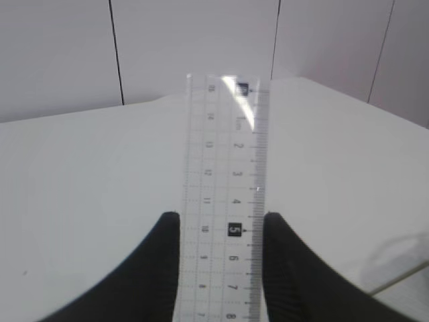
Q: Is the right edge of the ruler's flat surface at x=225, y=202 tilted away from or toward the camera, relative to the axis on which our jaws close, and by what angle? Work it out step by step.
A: Normal (right, down, forward): (0.00, 0.06, -1.00)
Line between the fingertips: (1.00, 0.01, -0.01)
Result: 0 degrees
